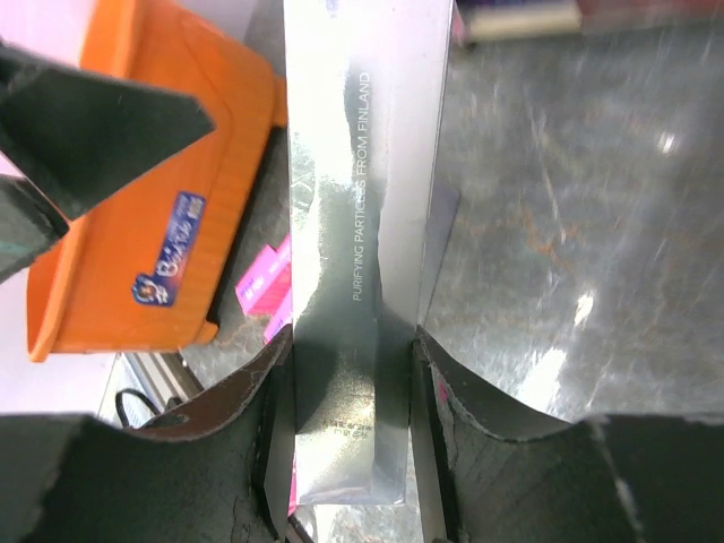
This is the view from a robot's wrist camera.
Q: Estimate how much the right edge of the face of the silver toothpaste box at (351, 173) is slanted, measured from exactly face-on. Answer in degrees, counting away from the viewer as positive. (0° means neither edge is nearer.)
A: -2
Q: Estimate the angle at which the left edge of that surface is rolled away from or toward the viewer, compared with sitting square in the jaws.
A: 1 deg away
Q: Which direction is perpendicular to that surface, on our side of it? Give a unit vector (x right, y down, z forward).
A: (0.00, 0.34, -0.94)
